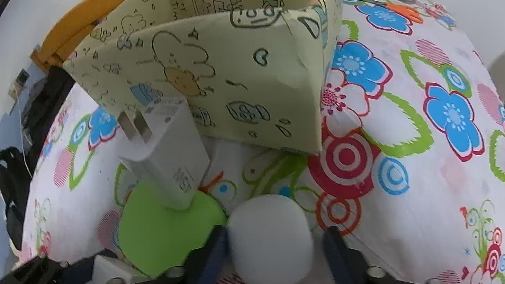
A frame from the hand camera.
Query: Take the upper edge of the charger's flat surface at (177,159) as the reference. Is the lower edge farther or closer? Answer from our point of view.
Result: Farther
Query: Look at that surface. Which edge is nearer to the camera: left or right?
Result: Left
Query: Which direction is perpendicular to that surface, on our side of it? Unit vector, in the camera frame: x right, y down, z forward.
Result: (0.93, 0.21, -0.30)
